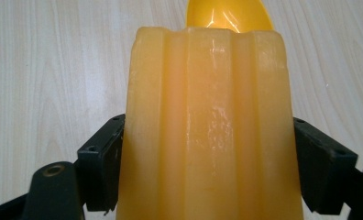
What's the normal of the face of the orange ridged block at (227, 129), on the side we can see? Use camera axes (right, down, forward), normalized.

x=0.05, y=-0.19, z=-0.98

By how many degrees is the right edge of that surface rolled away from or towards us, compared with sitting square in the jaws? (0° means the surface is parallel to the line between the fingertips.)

Away from us by 3 degrees

